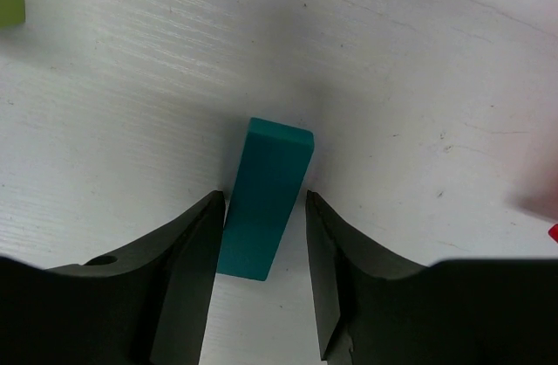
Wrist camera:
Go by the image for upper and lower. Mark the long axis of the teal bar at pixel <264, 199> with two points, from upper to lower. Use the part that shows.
<286, 124> and <241, 279>
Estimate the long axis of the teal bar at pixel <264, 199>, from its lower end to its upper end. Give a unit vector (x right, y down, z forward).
(0.25, -0.80, -0.55)
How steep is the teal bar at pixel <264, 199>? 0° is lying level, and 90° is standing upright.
0 degrees.
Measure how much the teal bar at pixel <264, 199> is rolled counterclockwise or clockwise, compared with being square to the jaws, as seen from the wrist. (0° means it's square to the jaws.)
15 degrees clockwise.
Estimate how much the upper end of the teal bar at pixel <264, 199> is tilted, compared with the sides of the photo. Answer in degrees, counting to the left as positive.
-16
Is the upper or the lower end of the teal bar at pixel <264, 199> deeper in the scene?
The lower end.
